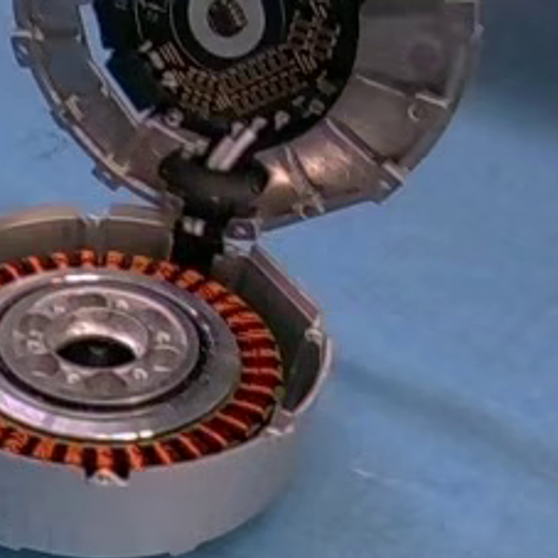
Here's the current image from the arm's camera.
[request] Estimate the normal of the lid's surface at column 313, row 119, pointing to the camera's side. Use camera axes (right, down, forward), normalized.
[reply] [-0.11, 0.42, -0.90]
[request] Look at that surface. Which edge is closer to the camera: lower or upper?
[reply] Upper
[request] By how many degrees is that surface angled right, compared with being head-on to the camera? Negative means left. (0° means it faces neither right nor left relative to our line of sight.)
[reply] -5
